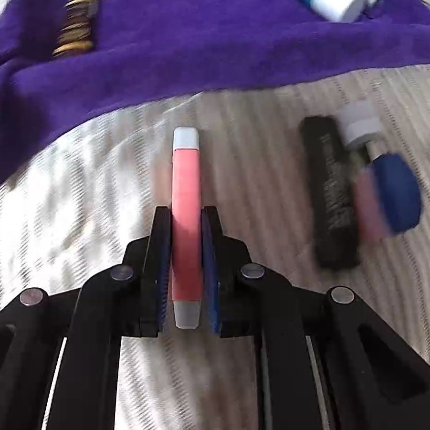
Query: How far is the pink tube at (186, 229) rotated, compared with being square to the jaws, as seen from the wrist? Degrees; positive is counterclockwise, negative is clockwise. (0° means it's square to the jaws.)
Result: 1
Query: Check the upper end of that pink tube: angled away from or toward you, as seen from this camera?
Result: Away
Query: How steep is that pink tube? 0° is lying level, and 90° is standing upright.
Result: 2 degrees
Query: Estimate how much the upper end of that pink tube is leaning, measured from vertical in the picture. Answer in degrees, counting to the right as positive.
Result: -1
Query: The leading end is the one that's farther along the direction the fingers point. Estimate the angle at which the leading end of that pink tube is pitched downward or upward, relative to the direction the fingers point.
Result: Up by 47 degrees
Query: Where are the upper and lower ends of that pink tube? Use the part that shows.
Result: (185, 127) and (187, 329)
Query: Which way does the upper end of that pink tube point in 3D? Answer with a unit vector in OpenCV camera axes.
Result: x=-0.04, y=-0.97, z=0.23
